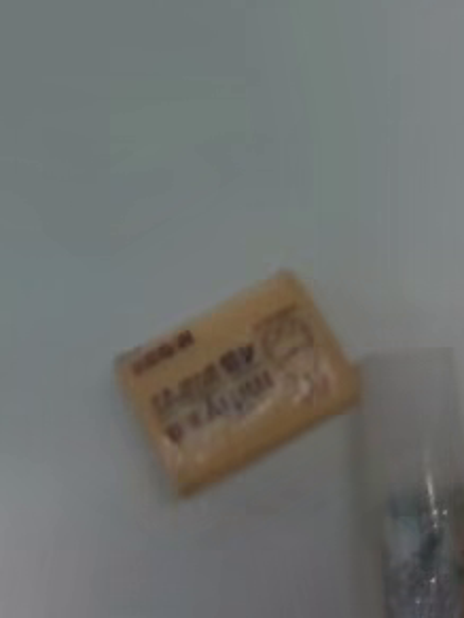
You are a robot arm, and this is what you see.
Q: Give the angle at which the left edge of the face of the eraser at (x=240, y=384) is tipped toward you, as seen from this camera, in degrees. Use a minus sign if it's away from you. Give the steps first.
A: Normal (right, down, forward): [0.05, -0.01, -1.00]
Result: 3
